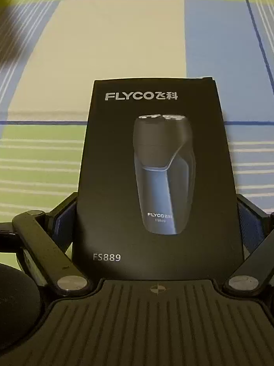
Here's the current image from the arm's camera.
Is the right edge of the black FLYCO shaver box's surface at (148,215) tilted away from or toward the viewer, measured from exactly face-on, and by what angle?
toward the viewer by 2°
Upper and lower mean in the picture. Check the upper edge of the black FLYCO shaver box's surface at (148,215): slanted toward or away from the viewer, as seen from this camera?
away from the viewer
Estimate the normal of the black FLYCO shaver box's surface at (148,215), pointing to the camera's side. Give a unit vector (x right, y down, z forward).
(-0.07, -0.40, -0.91)
